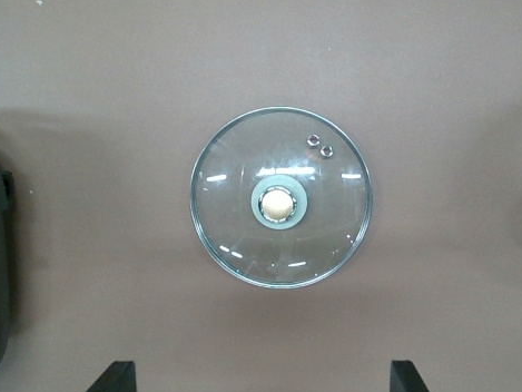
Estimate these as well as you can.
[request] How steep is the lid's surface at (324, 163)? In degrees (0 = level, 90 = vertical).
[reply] 0 degrees
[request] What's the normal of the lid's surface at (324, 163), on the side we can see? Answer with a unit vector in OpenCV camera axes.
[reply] x=-0.10, y=0.11, z=-0.99
